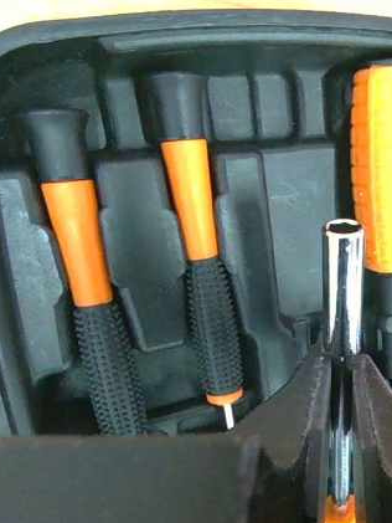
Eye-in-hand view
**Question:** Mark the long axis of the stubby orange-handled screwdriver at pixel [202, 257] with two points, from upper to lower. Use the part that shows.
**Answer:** [171, 72] and [231, 427]

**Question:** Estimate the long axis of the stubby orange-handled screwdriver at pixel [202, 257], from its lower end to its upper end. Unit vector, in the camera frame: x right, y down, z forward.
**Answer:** (-0.15, -0.97, -0.19)

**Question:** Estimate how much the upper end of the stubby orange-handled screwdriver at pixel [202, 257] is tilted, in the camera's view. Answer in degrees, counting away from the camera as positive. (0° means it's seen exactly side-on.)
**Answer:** -12

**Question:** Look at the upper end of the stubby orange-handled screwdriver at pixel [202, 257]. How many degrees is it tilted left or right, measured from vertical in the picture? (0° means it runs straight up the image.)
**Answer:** 10 degrees left

